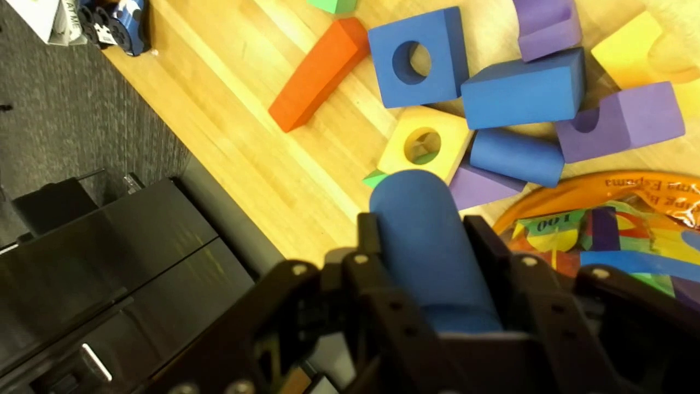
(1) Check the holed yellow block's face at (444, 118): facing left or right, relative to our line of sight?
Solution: Left.
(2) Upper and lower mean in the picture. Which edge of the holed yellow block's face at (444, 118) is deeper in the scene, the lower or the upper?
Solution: Upper.
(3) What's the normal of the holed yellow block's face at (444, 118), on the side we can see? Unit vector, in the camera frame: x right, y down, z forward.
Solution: (-0.57, -0.17, -0.81)
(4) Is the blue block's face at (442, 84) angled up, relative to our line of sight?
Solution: Nope.
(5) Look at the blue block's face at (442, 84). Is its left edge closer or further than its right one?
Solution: Further.
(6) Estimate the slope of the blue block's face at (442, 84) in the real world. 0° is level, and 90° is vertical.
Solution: 1°.
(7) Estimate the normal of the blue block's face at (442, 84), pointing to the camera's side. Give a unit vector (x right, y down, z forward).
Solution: (-0.55, 0.42, -0.72)
